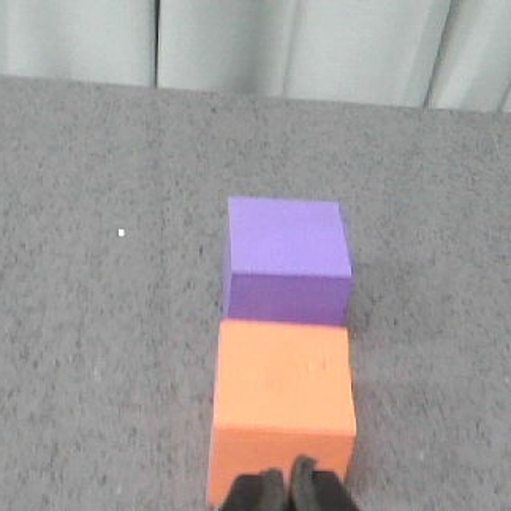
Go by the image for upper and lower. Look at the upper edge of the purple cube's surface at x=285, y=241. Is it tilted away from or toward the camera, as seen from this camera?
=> Away
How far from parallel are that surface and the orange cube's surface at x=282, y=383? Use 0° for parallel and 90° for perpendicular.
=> 1 degree
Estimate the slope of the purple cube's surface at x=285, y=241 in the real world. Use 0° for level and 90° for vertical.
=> 1 degree
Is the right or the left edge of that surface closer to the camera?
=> The left edge
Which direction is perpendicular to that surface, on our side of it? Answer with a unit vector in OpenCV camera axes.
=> [0.08, -0.75, -0.66]
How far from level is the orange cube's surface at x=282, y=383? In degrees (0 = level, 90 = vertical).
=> 1 degree
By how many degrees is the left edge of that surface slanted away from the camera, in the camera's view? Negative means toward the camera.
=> -8
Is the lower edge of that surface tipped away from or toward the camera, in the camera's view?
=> Toward
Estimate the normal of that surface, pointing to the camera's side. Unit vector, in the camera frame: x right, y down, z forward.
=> [0.08, -0.74, -0.66]
